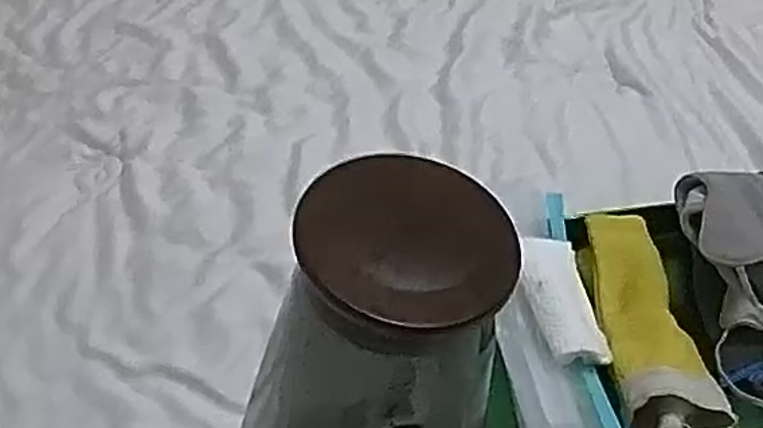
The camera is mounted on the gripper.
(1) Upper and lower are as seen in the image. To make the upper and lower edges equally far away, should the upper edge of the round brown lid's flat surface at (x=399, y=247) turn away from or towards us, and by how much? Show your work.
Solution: Normal (right, down, forward): (0.13, -0.64, -0.75)
Result: Turn it 38 deg towards us
